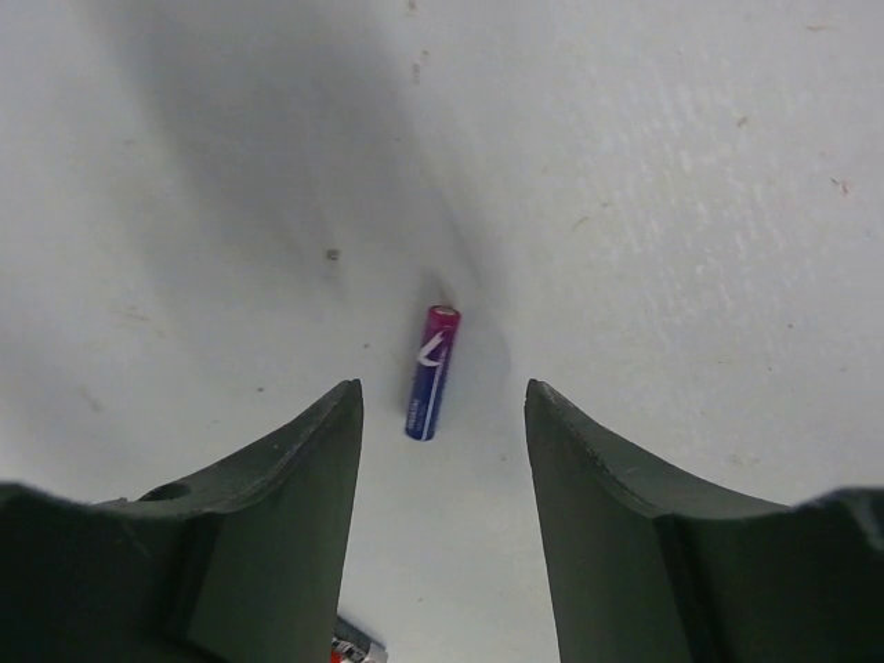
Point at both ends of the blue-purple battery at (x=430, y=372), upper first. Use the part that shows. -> (x=443, y=305) and (x=418, y=439)
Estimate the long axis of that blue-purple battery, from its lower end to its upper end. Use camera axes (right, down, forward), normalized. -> x=0.18, y=-0.94, z=-0.30
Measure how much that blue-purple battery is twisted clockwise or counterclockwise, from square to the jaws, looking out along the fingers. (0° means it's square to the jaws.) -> clockwise by 13°
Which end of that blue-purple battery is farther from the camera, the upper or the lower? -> the lower end
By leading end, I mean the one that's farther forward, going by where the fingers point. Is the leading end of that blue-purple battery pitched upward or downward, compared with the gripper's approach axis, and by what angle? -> upward by 57°
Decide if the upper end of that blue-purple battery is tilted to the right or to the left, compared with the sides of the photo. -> to the right
